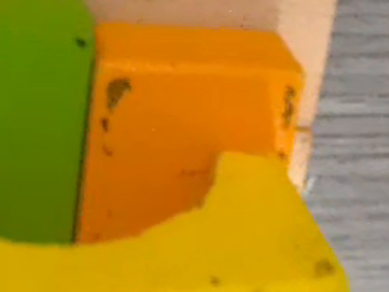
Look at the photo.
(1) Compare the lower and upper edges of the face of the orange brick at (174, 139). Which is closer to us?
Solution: upper
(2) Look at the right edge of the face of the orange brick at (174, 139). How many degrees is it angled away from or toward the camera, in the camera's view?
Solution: away by 12°
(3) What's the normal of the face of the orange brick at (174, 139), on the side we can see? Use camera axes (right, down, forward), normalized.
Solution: (0.20, 0.40, -0.90)
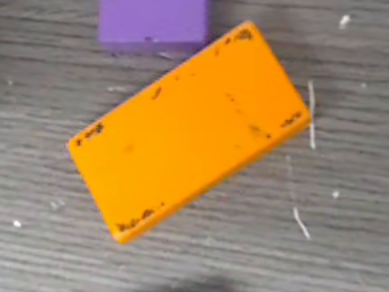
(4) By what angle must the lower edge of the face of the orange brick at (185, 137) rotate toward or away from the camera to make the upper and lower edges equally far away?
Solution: turn it away from the camera by 7°
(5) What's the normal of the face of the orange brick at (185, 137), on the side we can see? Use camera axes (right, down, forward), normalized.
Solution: (-0.13, -0.11, -0.99)
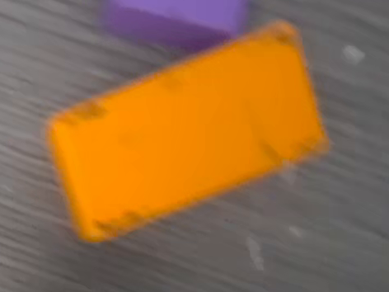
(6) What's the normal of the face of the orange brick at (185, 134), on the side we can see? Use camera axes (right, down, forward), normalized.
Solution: (0.39, -0.14, -0.91)
